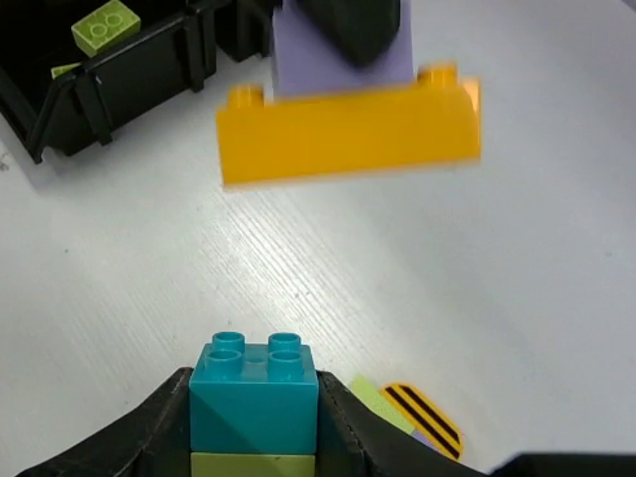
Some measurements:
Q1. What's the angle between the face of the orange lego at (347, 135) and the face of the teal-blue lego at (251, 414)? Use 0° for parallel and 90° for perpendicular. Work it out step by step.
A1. Normal (right, down, forward): [0.09, 0.12, -0.99]
Other normal: [0.08, 0.11, -0.99]
Result: 0°

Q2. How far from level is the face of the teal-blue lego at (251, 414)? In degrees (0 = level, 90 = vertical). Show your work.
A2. Normal (right, down, forward): [0.08, 0.11, -0.99]
Up: [0.14, -0.46, -0.88]
Result: 34°

